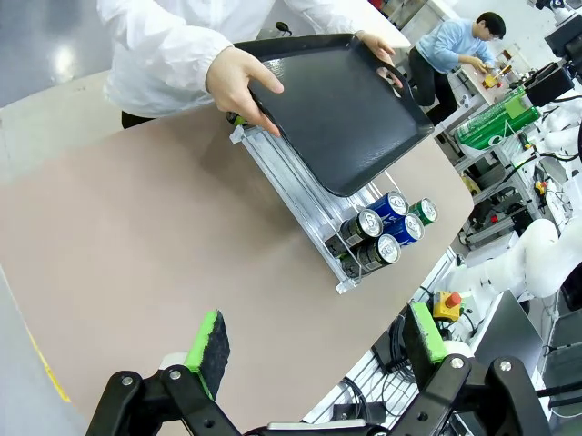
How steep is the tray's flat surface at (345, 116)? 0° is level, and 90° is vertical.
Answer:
0 degrees
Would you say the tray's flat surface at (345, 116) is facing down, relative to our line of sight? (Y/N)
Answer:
N
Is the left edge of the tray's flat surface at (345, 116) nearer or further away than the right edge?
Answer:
nearer
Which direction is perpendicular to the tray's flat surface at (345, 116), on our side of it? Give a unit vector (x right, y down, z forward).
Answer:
(0.45, -0.38, -0.81)
